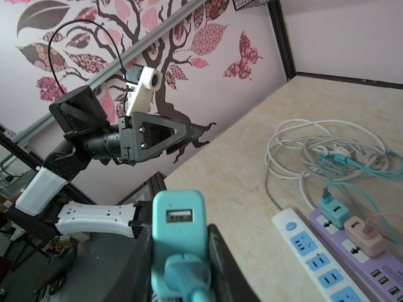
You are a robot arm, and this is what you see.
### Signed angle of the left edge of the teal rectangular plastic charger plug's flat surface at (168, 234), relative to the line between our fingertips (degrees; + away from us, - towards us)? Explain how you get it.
Normal (right, down, forward): [0.10, -0.22, -0.97]
Line between the fingertips: [0.99, -0.01, 0.12]
Result: 1

